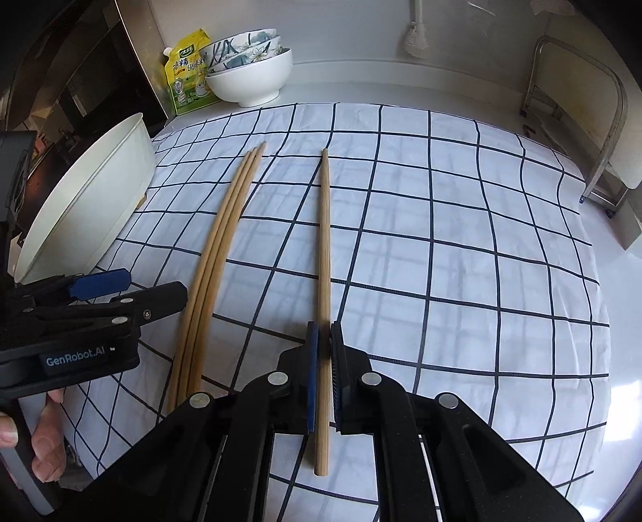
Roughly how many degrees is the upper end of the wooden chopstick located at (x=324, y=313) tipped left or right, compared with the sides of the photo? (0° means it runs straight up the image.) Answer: 0 degrees
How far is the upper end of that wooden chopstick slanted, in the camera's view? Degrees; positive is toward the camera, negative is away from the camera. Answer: -31
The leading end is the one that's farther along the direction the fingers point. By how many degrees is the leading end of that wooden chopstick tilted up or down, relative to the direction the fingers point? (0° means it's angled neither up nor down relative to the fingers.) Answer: 47 degrees up
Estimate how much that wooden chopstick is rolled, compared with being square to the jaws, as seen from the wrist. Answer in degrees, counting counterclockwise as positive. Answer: 0
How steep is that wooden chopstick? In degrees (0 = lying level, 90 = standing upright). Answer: 1 degree
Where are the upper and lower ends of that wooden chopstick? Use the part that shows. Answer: (x=324, y=149) and (x=323, y=476)
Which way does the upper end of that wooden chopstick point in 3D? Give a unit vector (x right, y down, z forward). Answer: x=0.01, y=-0.85, z=0.52
